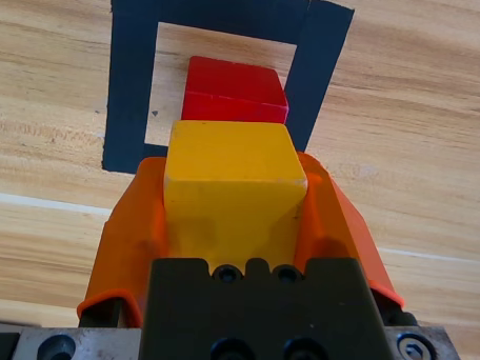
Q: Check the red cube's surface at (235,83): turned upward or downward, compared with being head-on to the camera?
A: Up
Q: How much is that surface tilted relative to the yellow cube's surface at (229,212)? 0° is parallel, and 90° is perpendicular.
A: 87°
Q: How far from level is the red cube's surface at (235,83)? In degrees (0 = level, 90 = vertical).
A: 90°
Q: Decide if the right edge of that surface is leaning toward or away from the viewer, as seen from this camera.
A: Away
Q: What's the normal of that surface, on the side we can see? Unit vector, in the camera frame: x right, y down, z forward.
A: [0.20, -0.80, -0.57]
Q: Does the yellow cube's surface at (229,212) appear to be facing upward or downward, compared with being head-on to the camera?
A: Down
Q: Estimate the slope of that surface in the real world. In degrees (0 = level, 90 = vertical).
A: 3°
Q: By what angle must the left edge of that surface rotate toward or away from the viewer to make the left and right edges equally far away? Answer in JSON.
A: {"turn": "away", "degrees": 4}
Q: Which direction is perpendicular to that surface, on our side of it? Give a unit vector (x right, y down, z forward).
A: [0.07, 0.54, -0.84]
